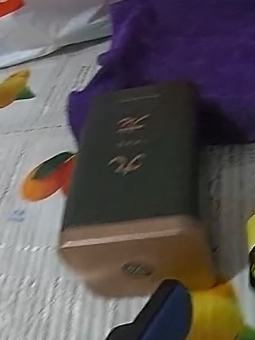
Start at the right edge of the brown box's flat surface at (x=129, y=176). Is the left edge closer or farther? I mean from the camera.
Farther
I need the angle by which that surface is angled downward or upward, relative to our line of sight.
42° up
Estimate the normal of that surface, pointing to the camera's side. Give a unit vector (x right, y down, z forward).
x=-0.29, y=-0.65, z=-0.70
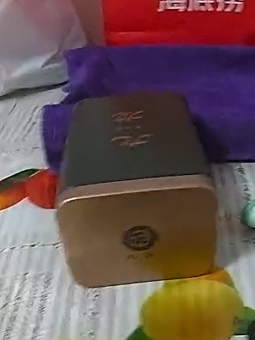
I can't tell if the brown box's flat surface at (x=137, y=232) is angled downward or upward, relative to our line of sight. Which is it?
Down
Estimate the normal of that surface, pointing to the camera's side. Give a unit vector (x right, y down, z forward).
x=0.05, y=0.51, z=-0.86
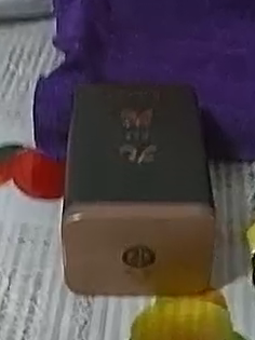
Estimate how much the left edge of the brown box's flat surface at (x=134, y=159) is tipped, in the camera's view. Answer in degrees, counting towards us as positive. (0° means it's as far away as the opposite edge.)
2
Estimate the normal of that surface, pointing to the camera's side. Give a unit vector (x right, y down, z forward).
x=0.01, y=-0.74, z=-0.67
